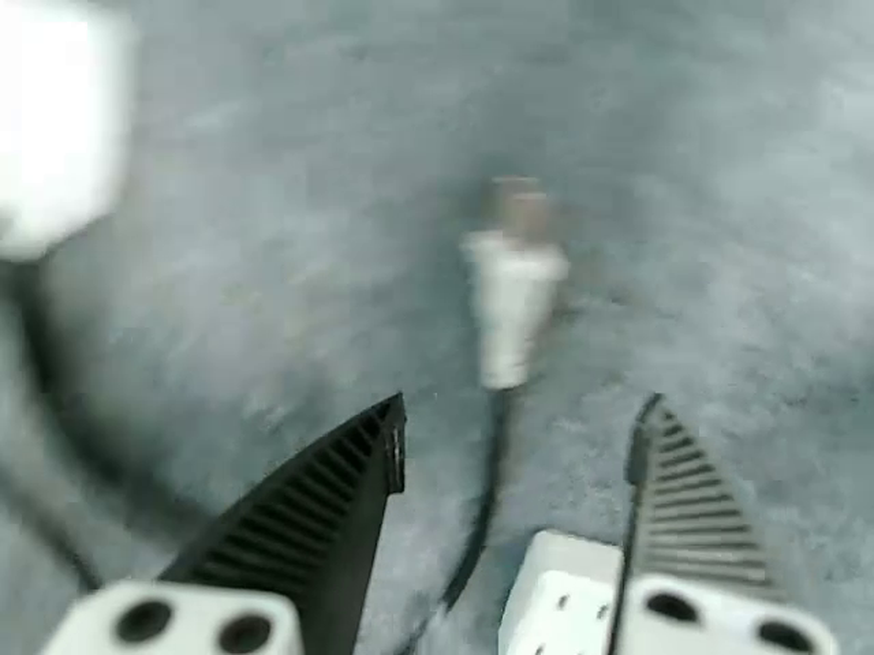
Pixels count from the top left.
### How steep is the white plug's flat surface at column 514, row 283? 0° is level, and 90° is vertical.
1°

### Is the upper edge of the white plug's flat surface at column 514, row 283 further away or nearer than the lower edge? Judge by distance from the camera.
Nearer

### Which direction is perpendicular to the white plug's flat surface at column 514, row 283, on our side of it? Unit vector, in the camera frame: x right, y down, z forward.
(-0.02, 0.41, -0.91)

